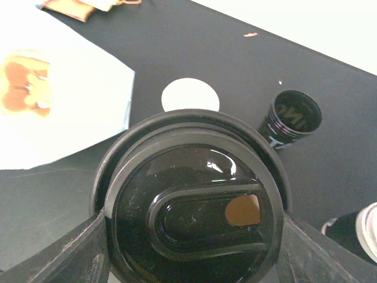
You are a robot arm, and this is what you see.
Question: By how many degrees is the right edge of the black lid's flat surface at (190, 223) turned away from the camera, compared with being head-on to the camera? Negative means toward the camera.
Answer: 4

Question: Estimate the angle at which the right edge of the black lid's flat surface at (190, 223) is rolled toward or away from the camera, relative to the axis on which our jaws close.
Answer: 4° away

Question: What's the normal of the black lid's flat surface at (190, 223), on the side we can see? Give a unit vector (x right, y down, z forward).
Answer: (0.05, 0.05, -1.00)

